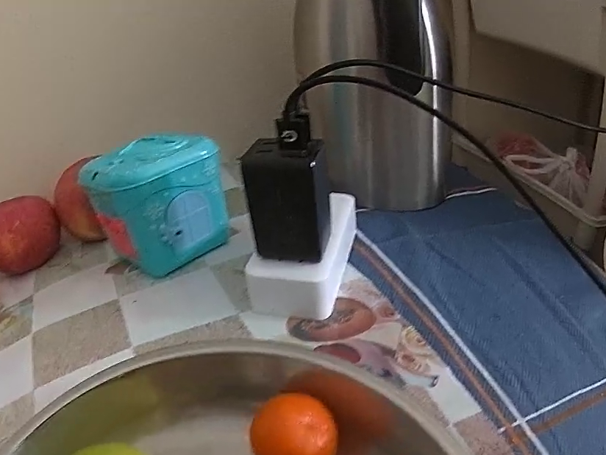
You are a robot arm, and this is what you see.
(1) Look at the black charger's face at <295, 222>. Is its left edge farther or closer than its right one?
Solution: Farther.
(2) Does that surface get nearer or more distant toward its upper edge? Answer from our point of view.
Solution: Nearer.
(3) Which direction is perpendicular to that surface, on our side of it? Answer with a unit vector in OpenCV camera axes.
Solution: [-0.18, 0.51, -0.84]
